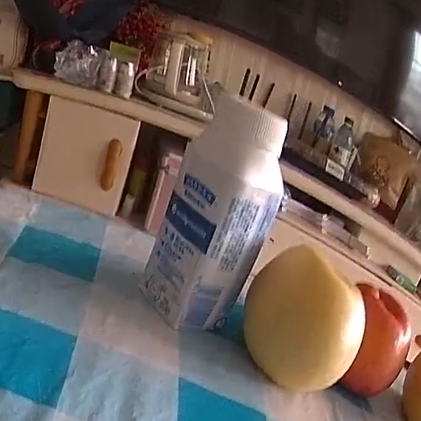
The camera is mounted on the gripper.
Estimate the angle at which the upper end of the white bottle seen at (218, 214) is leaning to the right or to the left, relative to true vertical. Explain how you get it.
Ends: upper (255, 102); lower (170, 325)
Axis, lower to upper (right, down, forward): [0.40, -0.89, -0.20]
Up: [0.39, -0.89, -0.25]
Result: 0 degrees.
